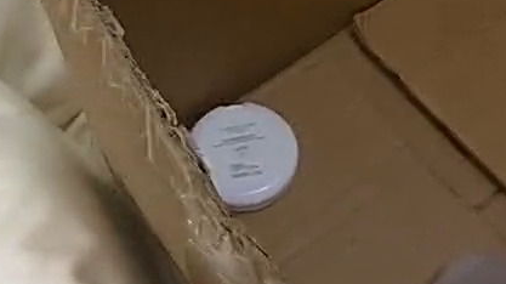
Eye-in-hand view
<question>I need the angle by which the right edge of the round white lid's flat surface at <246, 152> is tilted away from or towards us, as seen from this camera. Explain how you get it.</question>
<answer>Normal (right, down, forward): (0.00, -0.39, -0.92)
Result: 0 deg.</answer>
